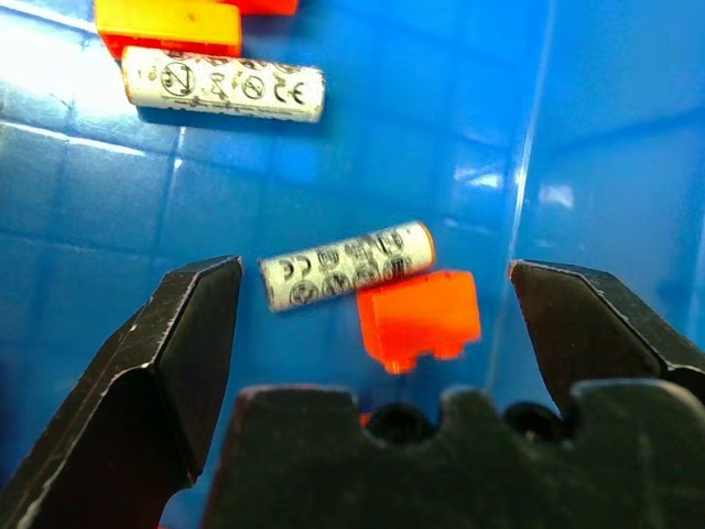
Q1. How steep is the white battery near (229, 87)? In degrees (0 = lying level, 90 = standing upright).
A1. 0 degrees

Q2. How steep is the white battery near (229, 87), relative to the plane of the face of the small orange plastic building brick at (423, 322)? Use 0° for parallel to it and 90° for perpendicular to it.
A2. 3 degrees

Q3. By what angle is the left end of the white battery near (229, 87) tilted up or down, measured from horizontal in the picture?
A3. 7 degrees up

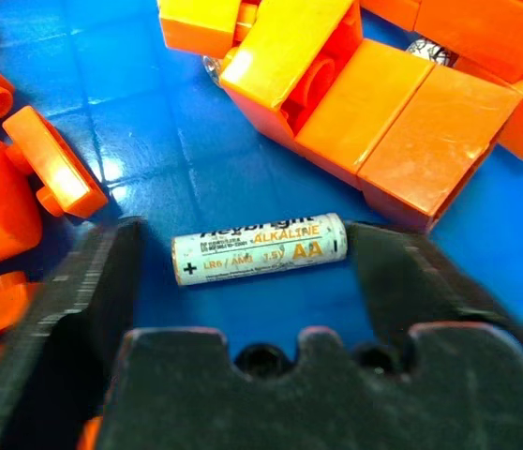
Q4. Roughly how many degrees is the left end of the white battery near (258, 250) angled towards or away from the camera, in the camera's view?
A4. 4 degrees towards

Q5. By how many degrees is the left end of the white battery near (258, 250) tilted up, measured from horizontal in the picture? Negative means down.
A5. -9

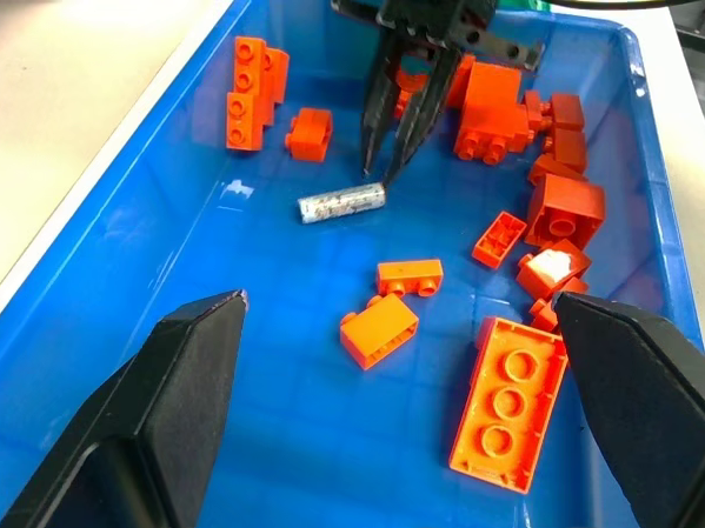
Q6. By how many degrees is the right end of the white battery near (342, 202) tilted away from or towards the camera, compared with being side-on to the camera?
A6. 13 degrees away

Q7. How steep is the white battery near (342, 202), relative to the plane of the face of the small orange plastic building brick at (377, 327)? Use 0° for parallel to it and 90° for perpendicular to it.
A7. 1 degree

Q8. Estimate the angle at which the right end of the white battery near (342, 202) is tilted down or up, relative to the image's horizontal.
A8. 12 degrees up

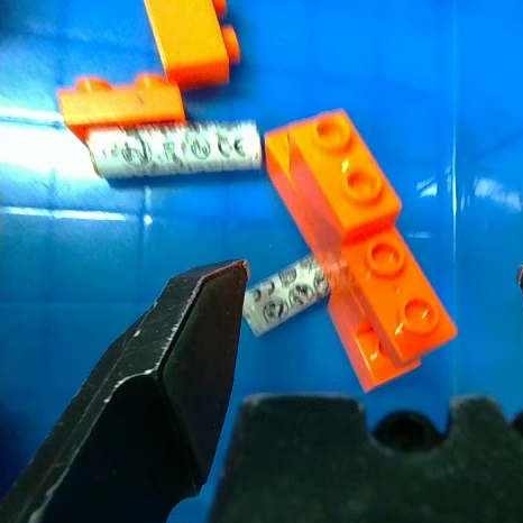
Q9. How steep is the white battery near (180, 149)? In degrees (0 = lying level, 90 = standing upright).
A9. 0 degrees

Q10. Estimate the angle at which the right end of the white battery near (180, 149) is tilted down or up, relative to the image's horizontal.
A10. 5 degrees up

